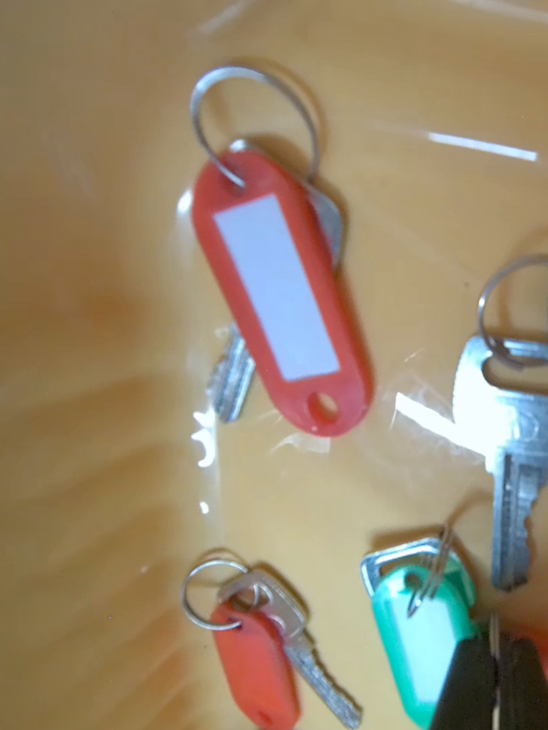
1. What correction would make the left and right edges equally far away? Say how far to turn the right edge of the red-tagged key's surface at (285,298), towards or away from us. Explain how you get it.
Normal (right, down, forward): [-0.55, 0.36, -0.76]
Result: Turn it 34° away from us.
